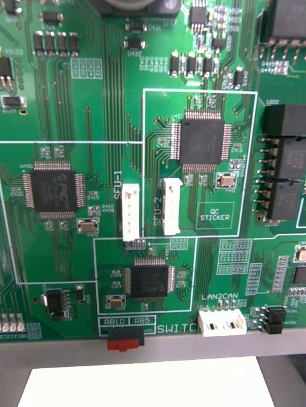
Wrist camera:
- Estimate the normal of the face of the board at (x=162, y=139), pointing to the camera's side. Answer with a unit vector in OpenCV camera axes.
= (0.08, 0.31, -0.95)
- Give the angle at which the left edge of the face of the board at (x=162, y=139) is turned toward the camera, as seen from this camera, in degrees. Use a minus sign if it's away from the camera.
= 7
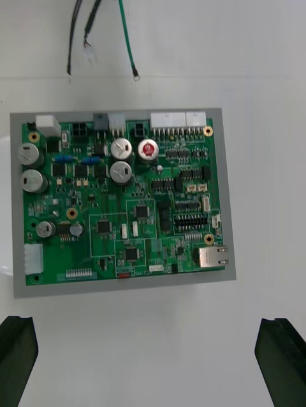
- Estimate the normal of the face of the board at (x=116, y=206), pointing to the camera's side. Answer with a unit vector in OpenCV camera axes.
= (0.08, -0.04, -1.00)
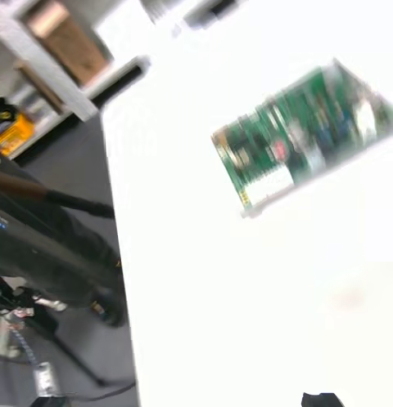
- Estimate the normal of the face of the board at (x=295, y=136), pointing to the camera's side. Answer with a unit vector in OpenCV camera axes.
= (-0.47, -0.55, -0.69)
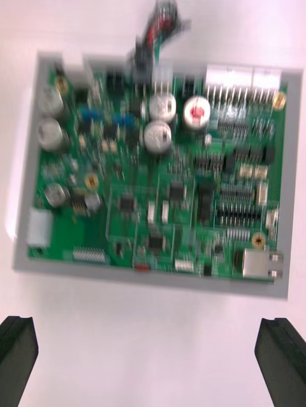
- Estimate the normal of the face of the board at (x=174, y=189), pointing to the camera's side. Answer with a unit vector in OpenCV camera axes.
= (-0.05, -0.01, -1.00)
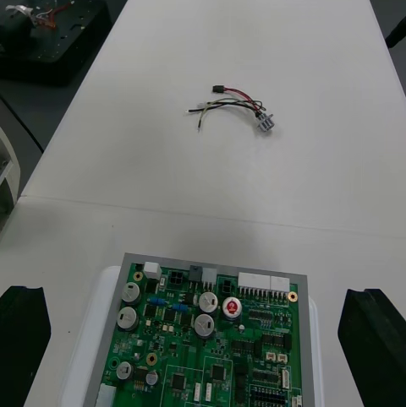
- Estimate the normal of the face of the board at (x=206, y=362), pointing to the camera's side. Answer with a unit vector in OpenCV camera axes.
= (-0.06, -0.43, -0.90)
